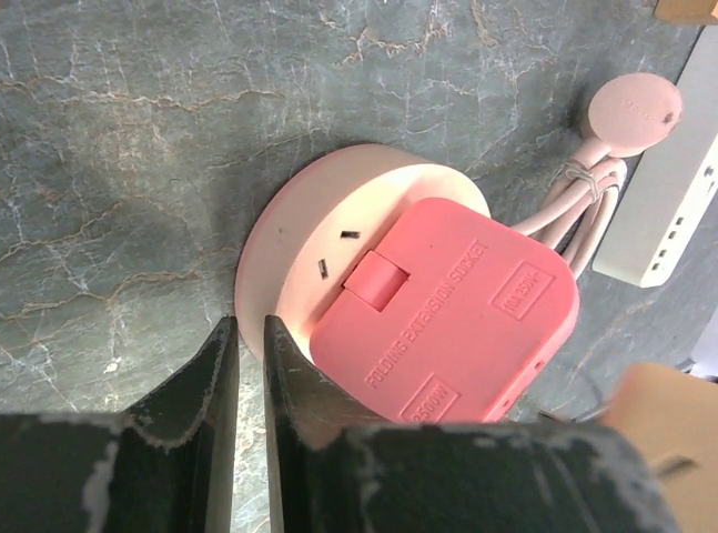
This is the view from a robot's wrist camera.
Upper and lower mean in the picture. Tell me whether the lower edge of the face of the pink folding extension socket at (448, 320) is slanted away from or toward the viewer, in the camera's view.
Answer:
Toward the viewer.
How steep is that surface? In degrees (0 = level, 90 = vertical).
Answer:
74 degrees.
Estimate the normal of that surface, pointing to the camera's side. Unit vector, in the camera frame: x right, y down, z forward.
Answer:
x=-0.23, y=-0.37, z=-0.90
